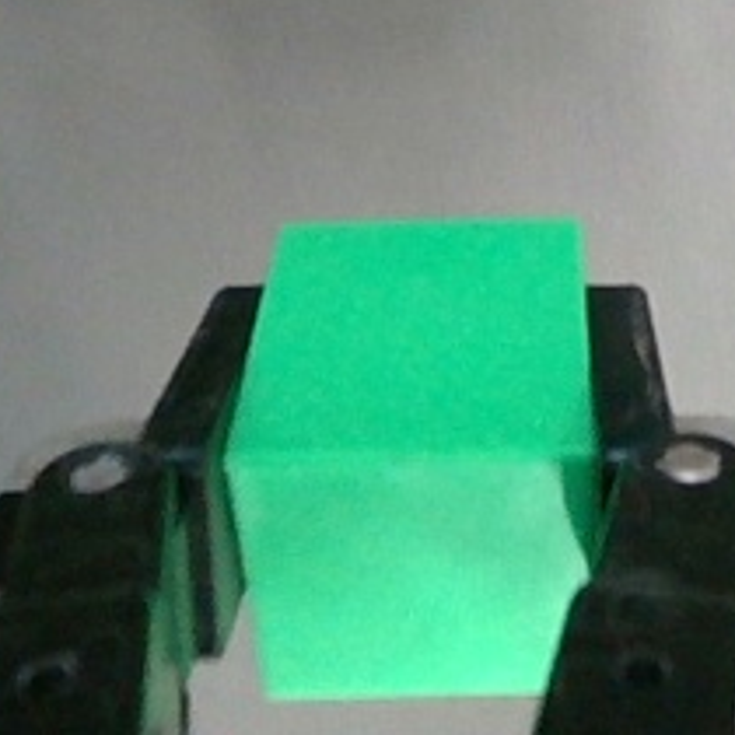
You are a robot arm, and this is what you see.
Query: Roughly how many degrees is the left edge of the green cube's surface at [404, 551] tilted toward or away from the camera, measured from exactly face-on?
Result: Away by 4°.
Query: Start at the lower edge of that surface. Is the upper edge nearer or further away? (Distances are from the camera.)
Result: Nearer.
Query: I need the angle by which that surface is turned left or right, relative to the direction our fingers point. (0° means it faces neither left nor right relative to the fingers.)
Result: Right by 1°.
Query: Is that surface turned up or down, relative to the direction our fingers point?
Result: Down.
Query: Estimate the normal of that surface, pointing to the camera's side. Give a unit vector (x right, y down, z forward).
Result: (-0.07, 0.68, -0.73)
